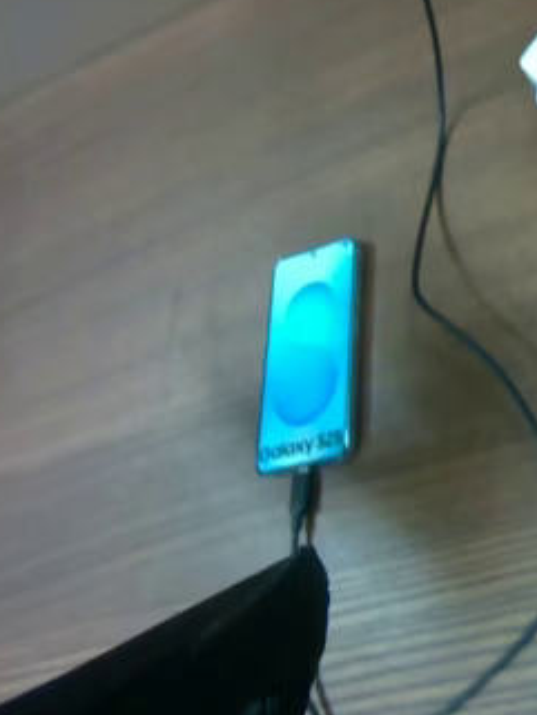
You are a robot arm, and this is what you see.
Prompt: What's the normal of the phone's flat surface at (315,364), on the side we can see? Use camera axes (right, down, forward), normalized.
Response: [-0.74, -0.28, -0.62]

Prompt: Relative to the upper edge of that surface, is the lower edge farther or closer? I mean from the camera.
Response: closer

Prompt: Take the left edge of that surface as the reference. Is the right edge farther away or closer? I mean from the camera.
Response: closer

